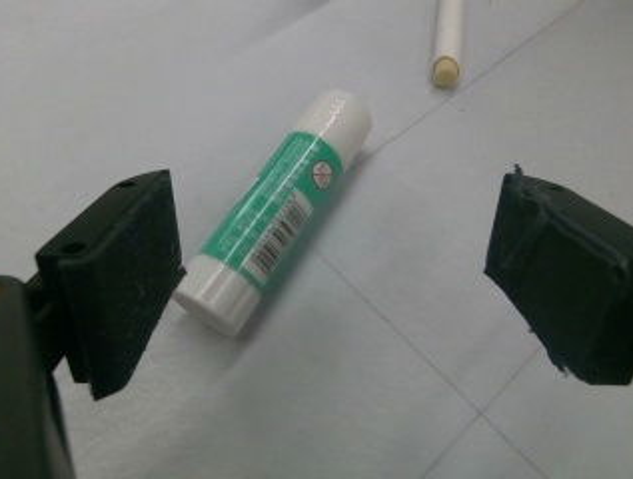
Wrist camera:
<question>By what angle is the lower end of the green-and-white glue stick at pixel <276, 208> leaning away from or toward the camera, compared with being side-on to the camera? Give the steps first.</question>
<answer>Ends: lower <203, 321>; upper <351, 93>
Axis, upper to lower (right, down, forward): x=-0.45, y=0.79, z=-0.42
Result: toward by 29 degrees</answer>
